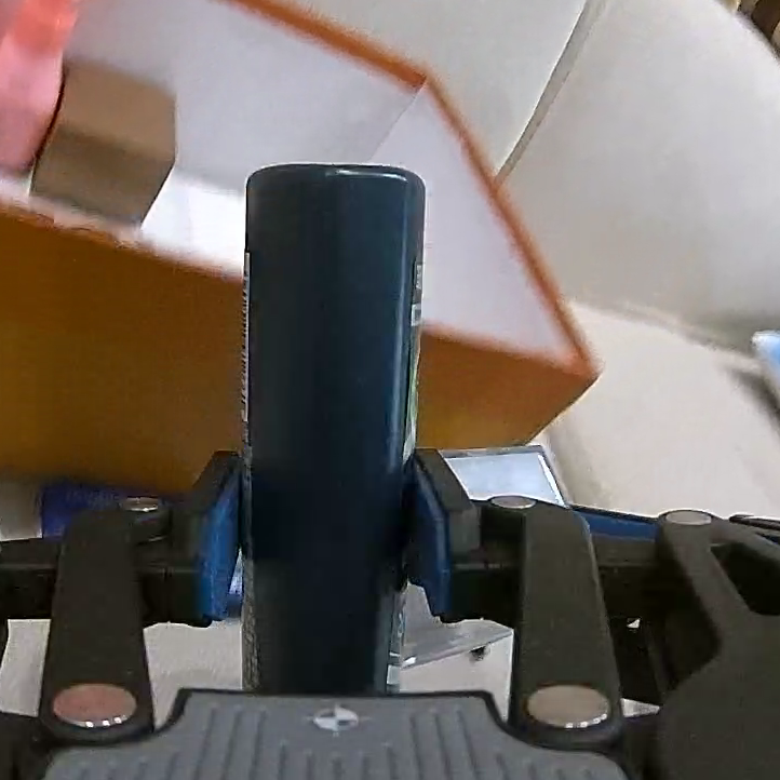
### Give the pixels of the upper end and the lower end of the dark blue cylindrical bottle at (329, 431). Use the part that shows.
(345, 163) and (314, 696)

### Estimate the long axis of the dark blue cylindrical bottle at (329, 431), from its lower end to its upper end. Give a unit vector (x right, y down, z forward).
[0.07, -0.95, -0.30]

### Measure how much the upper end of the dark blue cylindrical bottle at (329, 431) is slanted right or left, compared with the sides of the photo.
3 deg right.

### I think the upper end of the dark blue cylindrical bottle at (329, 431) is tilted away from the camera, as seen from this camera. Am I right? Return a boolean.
False

